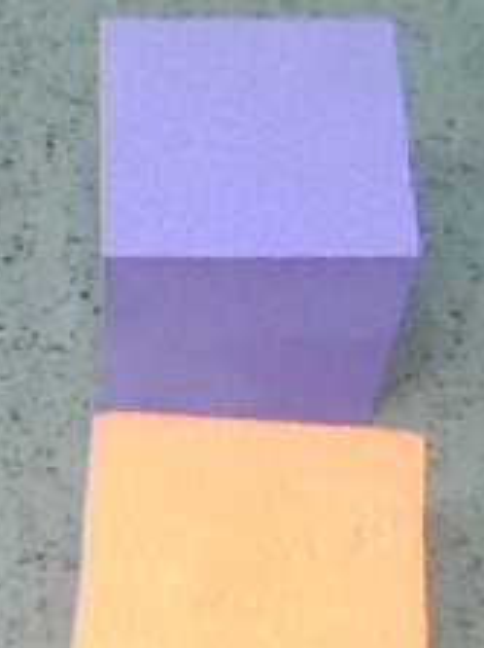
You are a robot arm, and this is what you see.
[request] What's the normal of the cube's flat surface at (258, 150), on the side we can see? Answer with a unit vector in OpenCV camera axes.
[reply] [0.07, -0.60, -0.80]
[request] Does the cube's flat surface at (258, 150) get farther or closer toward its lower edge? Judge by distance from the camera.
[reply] closer
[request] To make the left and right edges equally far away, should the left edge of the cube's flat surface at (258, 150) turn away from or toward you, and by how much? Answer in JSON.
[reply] {"turn": "away", "degrees": 6}
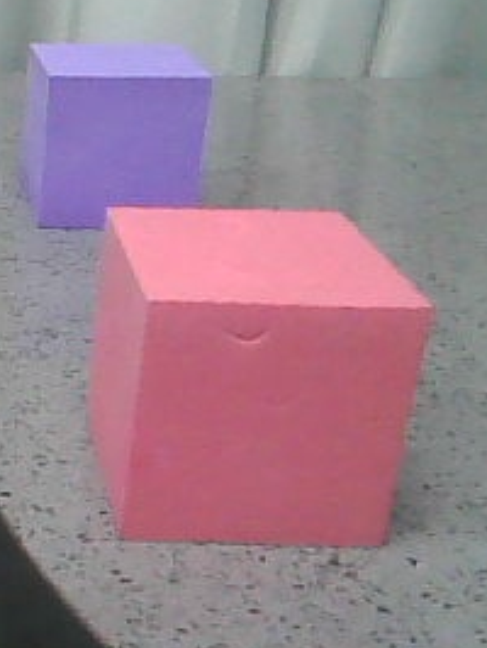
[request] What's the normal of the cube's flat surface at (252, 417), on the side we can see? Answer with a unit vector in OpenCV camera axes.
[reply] [0.21, 0.42, -0.88]
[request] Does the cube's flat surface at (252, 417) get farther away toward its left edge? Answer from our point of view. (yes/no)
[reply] no
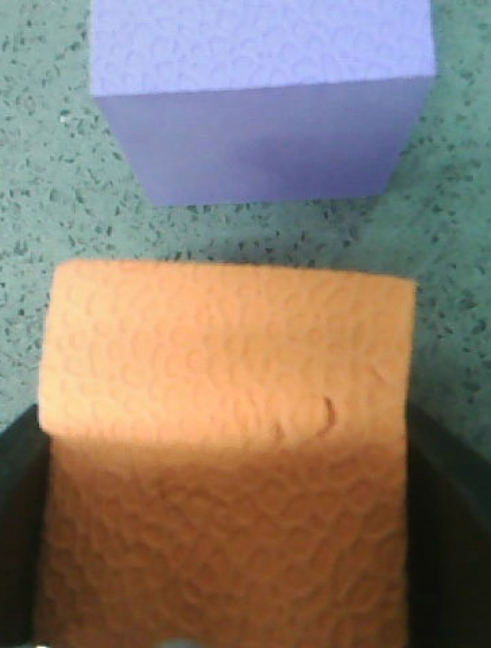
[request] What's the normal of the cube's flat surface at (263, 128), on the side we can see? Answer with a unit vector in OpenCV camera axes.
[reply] [0.02, 0.99, -0.16]
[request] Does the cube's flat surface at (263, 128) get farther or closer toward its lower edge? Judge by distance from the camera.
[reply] farther
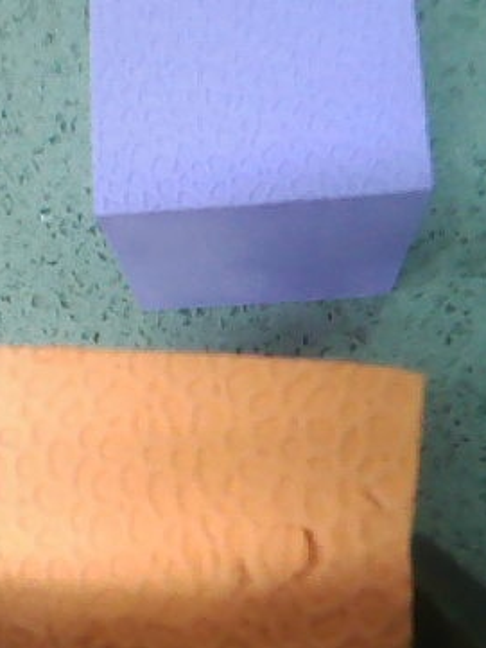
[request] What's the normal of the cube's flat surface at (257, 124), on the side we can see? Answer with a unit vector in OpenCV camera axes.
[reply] [-0.05, -0.29, -0.95]
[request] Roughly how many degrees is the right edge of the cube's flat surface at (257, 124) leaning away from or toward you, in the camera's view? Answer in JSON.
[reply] {"direction": "toward", "degrees": 3}
